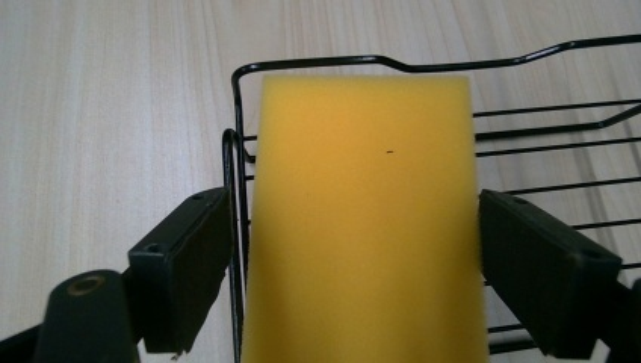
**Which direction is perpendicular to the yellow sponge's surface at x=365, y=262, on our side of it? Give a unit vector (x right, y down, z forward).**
(0.05, -0.13, -0.99)

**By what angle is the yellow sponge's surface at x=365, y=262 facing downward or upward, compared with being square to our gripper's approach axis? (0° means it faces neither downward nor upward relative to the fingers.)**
upward by 25 degrees

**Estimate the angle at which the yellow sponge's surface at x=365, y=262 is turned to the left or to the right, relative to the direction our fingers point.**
to the right by 2 degrees

